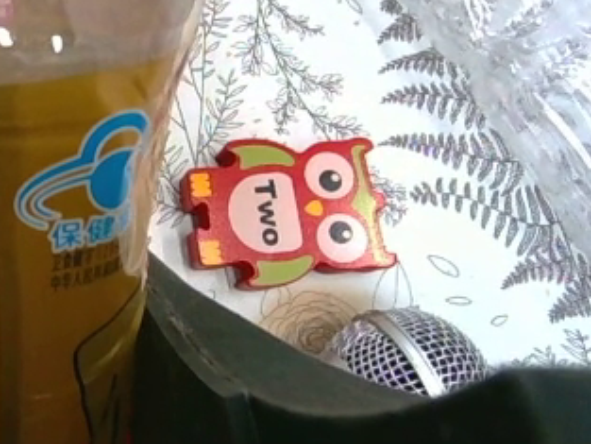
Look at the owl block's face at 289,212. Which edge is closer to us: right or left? Left.
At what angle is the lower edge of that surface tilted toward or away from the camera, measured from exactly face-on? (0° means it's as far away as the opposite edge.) Toward by 11°.
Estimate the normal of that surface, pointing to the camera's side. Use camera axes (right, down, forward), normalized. (0.30, -0.17, -0.94)
